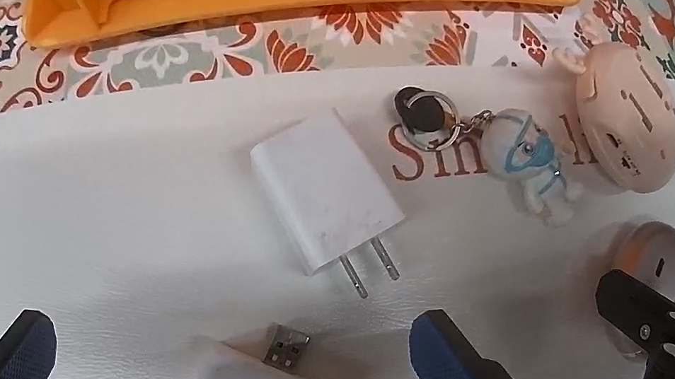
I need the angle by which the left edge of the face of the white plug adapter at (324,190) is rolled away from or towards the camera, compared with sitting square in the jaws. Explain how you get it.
Normal (right, down, forward): x=0.11, y=-0.31, z=-0.94
Line between the fingertips: x=0.97, y=0.01, z=0.25
Result: Away by 8 deg
